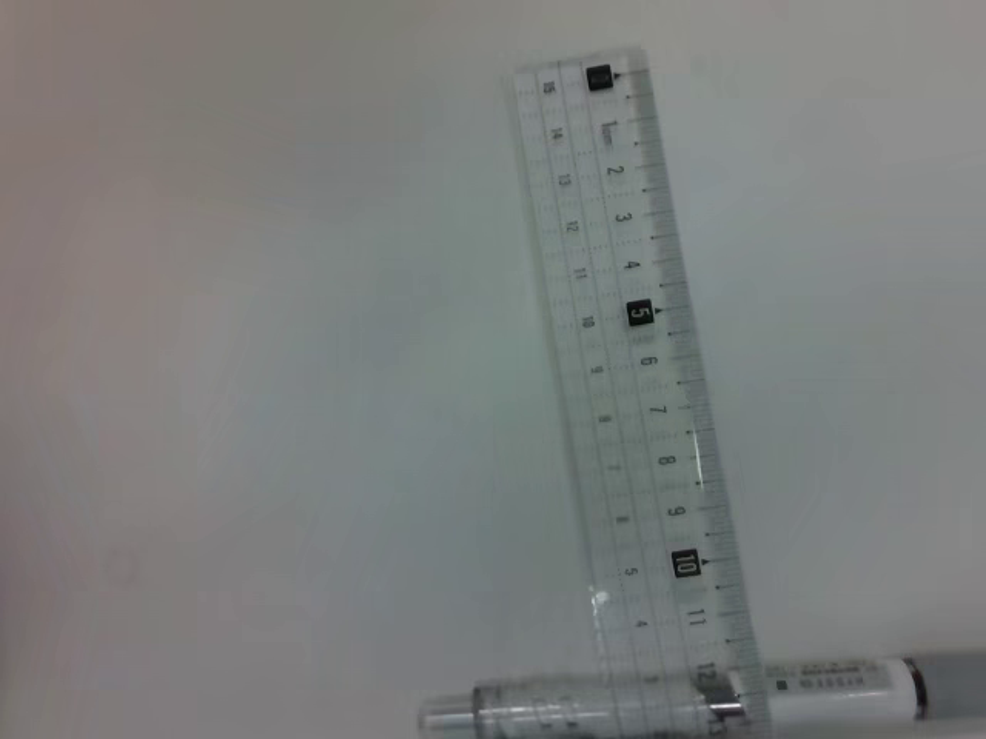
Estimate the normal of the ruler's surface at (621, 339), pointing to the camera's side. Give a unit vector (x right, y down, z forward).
x=-0.02, y=-0.08, z=-1.00
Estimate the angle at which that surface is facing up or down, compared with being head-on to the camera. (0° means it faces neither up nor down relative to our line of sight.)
6° up
